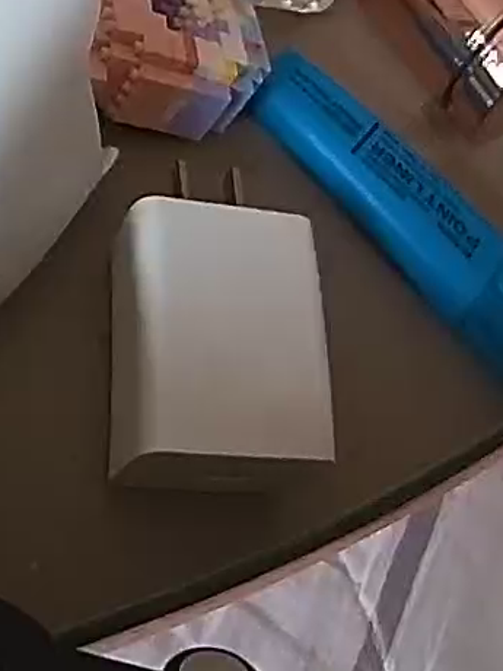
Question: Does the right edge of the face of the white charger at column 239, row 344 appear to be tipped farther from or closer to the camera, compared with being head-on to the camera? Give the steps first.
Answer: Normal (right, down, forward): [0.40, -0.39, -0.83]
Result: Farther from the camera

